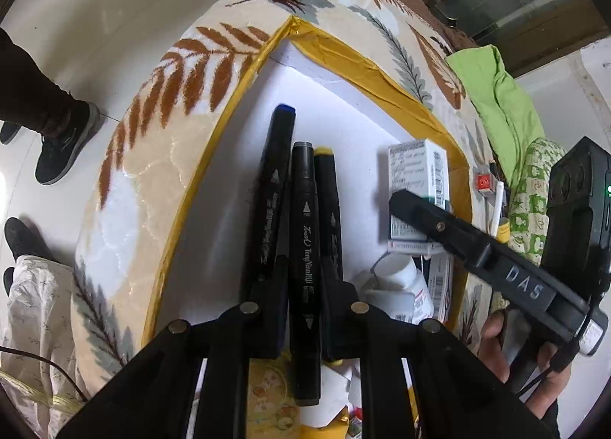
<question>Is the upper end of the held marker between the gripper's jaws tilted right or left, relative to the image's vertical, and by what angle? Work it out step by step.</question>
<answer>Ends: upper (303, 141); lower (305, 406)
Result: 0°.</answer>
